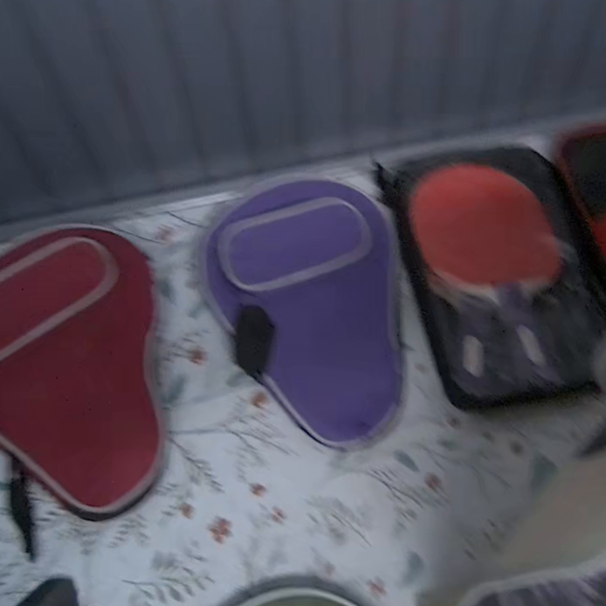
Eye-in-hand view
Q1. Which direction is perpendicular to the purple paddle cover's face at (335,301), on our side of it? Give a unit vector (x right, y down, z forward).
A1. (-0.05, -0.49, -0.87)

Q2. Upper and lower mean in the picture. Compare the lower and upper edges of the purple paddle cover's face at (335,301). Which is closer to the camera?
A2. Lower.

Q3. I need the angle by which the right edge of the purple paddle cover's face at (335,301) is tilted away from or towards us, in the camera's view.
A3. 0°.

